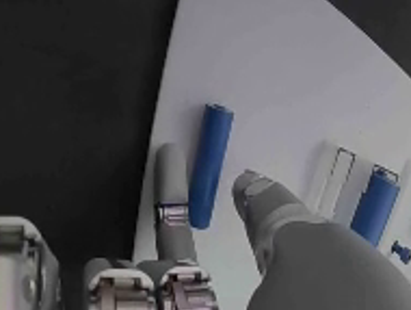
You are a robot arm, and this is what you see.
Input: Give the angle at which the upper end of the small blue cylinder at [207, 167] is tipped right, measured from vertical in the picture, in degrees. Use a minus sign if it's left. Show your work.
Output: Ends: upper [221, 106]; lower [195, 227]
Result: 12
